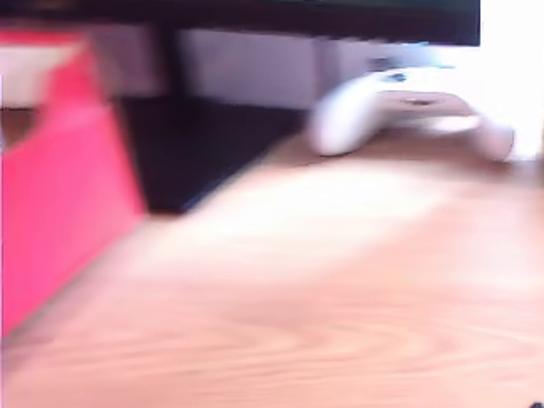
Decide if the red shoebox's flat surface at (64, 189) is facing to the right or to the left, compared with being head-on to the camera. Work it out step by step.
Normal (right, down, forward): [0.92, 0.11, -0.38]
Result: To the right.
